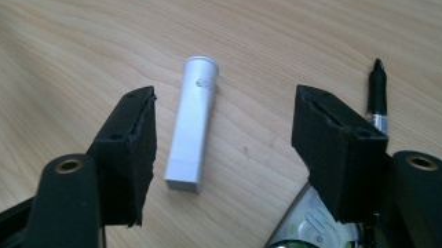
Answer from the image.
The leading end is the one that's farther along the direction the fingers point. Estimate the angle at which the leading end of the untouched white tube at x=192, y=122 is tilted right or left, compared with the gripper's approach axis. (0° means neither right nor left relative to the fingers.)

Right by 10°

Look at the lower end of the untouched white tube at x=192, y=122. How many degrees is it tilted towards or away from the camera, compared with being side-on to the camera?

Towards by 29°

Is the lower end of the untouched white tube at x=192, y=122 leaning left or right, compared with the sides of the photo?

Left

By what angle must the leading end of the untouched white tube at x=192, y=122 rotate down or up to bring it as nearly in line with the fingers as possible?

Turn it down by 37°

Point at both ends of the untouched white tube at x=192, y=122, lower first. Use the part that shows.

x=180, y=190 and x=203, y=56

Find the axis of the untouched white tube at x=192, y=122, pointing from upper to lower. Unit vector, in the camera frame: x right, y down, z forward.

x=-0.10, y=0.88, z=-0.47

